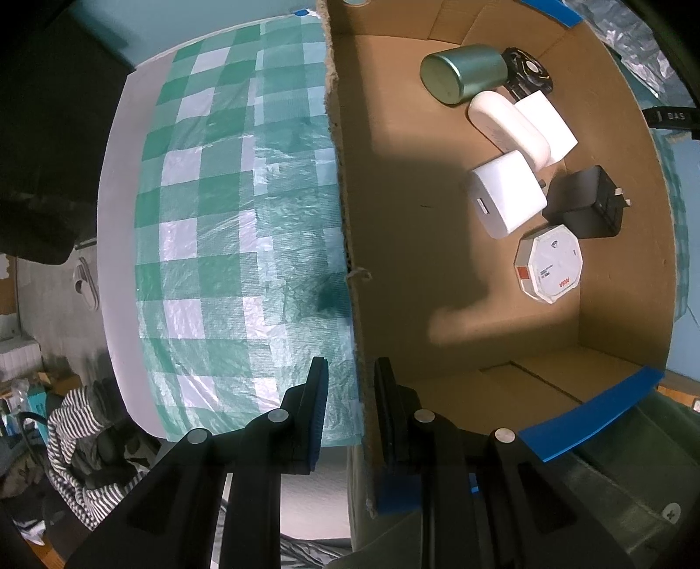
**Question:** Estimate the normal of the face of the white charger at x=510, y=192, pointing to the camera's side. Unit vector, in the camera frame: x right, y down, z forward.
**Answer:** [0.04, 0.05, -1.00]

